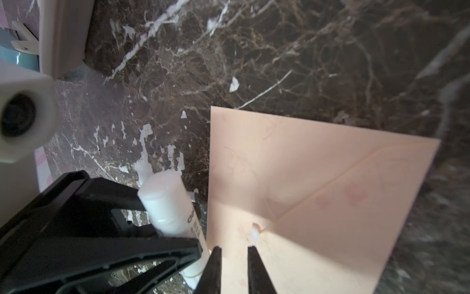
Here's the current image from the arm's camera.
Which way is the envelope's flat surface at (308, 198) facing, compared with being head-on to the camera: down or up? down
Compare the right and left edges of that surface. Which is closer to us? right
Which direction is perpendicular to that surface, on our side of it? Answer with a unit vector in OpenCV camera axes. (-0.51, 0.20, -0.84)
